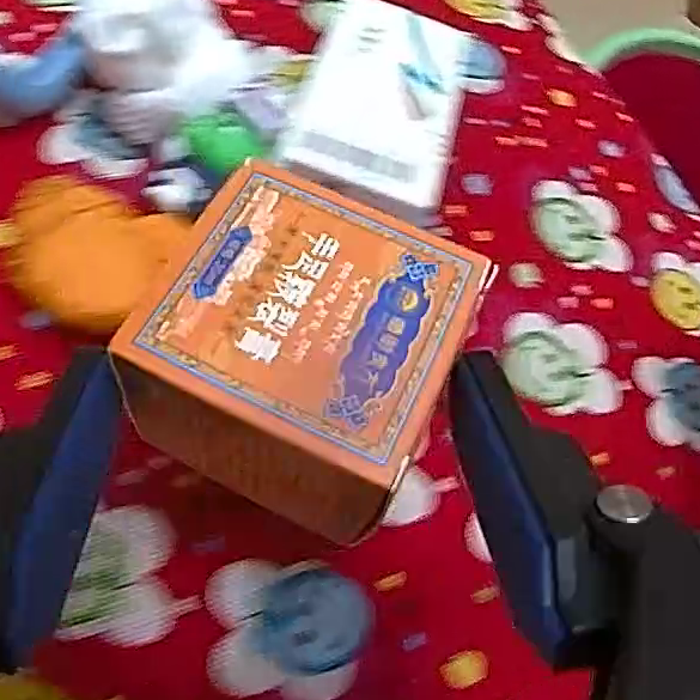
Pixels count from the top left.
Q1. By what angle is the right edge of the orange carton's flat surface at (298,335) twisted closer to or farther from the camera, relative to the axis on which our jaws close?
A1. 3 deg farther

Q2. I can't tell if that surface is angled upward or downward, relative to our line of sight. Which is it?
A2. Up

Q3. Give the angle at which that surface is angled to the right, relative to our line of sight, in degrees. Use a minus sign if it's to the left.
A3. 4

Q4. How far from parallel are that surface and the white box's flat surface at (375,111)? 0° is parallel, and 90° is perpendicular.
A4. 8 deg

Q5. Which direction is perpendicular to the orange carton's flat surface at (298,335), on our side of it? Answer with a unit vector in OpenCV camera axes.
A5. x=0.13, y=-0.41, z=-0.90

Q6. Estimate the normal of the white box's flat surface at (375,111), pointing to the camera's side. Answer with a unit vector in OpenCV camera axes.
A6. x=0.27, y=-0.40, z=-0.87

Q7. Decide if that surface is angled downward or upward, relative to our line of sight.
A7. Up

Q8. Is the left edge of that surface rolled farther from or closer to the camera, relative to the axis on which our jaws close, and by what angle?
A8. 11 deg closer

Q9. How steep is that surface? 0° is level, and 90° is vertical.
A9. 2 deg

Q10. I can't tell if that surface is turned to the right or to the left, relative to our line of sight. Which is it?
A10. Right

